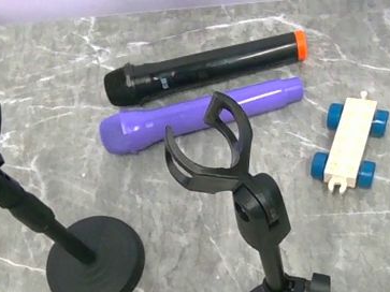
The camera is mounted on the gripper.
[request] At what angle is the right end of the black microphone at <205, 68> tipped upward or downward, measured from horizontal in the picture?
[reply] up by 13°
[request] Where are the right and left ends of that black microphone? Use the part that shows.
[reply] <306, 44> and <105, 92>
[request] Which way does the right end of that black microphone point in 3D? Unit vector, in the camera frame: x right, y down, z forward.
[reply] (0.97, -0.23, -0.03)
